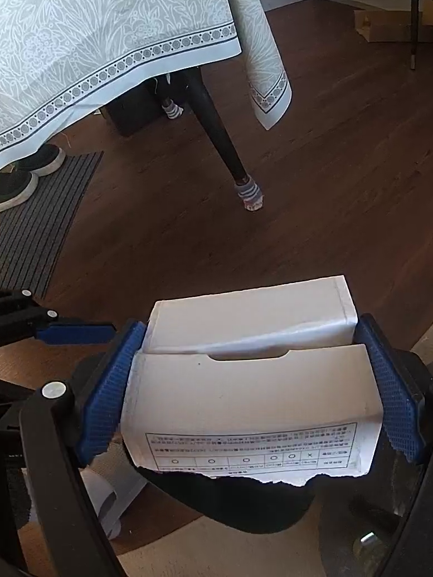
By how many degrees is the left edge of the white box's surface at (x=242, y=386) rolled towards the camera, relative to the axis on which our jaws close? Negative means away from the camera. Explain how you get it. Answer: Normal (right, down, forward): [-0.13, -0.71, -0.70]
Line between the fingertips: [1.00, 0.01, -0.09]
Result: -4
